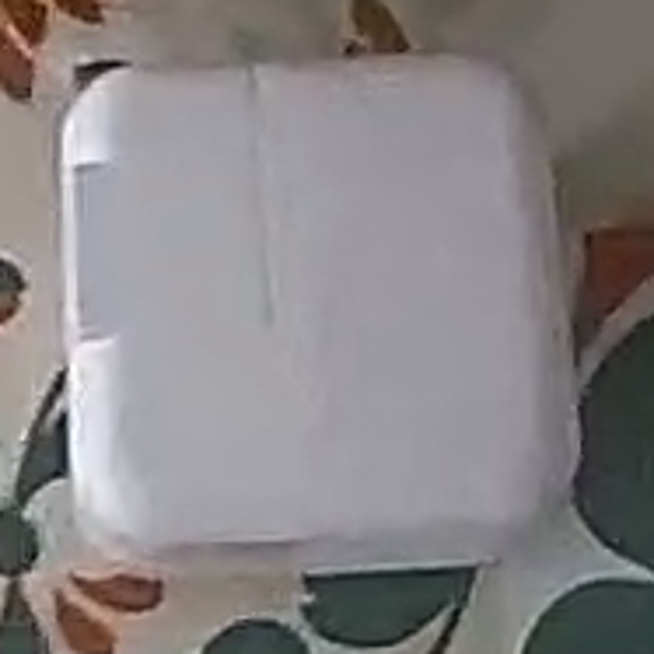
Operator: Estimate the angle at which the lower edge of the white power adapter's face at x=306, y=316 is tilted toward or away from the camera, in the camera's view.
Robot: 13 deg toward
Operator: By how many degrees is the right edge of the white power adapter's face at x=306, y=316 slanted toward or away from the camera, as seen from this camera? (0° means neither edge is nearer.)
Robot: 3 deg away
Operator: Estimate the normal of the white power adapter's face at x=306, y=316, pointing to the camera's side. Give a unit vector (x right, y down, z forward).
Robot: [0.06, -0.22, -0.97]
